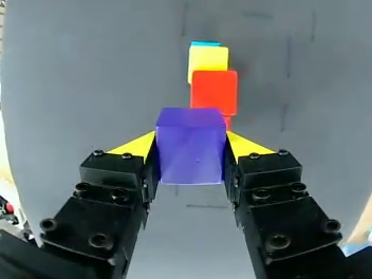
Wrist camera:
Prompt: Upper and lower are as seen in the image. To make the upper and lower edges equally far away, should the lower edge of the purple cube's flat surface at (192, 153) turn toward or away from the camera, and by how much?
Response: turn it toward the camera by 32 degrees

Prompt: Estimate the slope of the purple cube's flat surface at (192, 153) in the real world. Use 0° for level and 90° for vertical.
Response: 8 degrees

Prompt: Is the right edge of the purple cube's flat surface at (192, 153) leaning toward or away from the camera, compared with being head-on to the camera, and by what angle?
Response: 0 degrees

